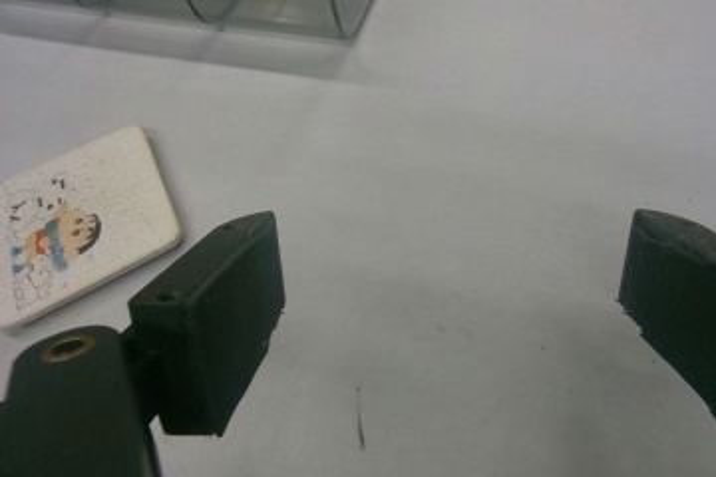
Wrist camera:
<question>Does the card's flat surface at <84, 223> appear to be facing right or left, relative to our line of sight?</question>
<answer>left</answer>
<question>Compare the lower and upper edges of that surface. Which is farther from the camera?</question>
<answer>the upper edge</answer>
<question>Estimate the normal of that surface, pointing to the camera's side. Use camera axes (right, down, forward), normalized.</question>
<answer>[-0.19, -0.43, -0.88]</answer>
